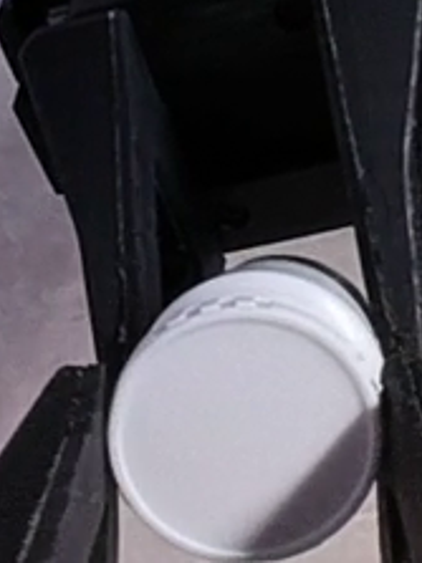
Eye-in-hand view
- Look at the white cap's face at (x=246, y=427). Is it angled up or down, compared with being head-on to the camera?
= down
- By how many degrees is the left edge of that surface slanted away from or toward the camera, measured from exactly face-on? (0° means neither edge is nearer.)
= away from the camera by 6 degrees
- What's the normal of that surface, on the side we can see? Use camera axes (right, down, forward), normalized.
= [-0.13, 0.12, -0.98]
